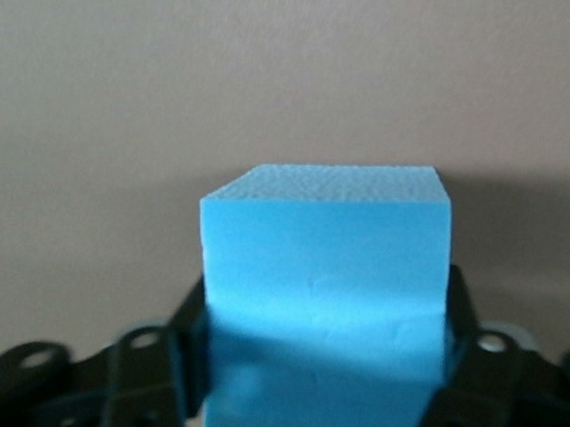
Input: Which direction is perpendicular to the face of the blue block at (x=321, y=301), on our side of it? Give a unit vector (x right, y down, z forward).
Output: [-0.18, 0.28, -0.94]
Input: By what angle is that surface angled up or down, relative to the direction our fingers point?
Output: 3 degrees up
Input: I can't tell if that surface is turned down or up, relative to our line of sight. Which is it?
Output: down
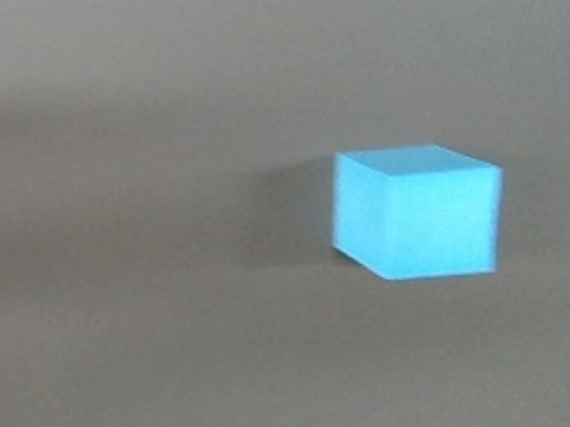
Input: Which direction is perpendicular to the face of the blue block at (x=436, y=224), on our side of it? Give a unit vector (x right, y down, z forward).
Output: [0.41, 0.25, -0.88]
